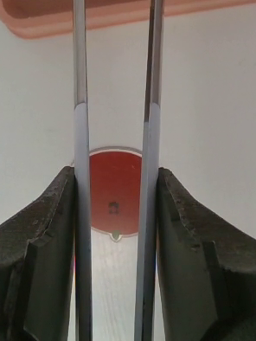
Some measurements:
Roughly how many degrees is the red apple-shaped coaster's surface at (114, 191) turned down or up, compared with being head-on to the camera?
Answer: 20 degrees down
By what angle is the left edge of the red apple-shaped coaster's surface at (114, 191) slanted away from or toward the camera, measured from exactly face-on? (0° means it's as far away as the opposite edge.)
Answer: 2 degrees away
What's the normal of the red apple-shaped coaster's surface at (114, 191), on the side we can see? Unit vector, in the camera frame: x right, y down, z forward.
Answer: [0.01, 0.29, -0.96]
